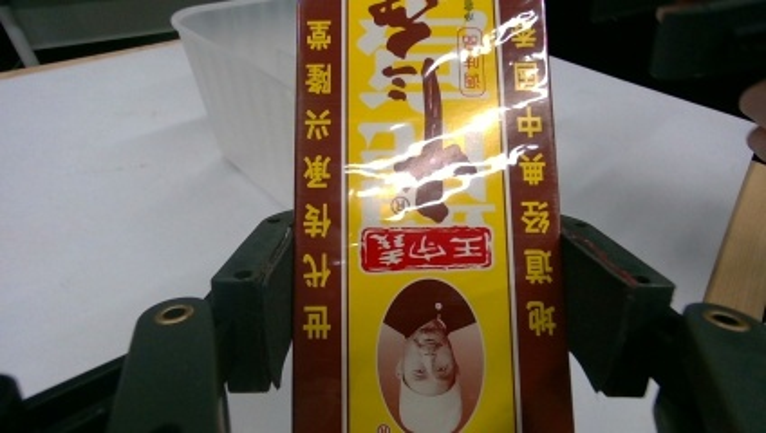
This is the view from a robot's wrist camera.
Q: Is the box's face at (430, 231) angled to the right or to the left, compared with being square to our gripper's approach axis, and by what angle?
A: 2° to the left
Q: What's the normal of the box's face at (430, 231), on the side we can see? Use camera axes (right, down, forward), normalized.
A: [-0.04, -0.11, -0.99]
